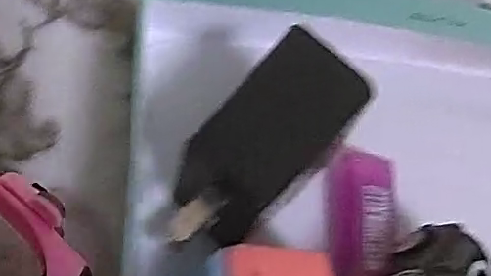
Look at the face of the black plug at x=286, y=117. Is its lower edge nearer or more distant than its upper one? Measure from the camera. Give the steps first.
Normal (right, down, forward): (0.18, -0.43, -0.88)
Result: nearer
